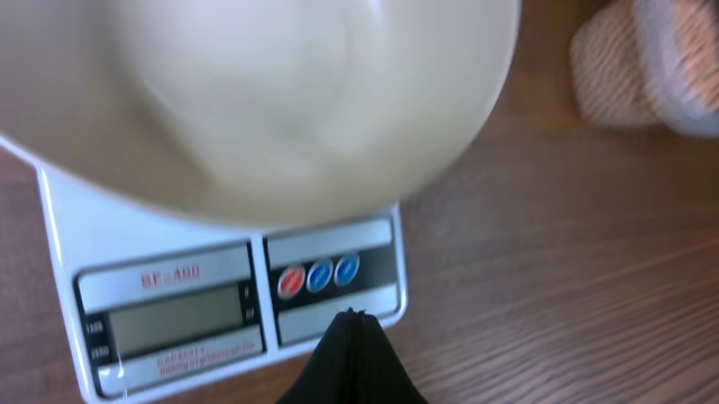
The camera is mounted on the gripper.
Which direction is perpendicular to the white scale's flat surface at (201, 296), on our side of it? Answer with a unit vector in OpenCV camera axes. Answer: (0.40, 0.05, -0.92)
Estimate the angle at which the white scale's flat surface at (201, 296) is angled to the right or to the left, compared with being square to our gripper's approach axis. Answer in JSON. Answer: {"direction": "right", "degrees": 25}
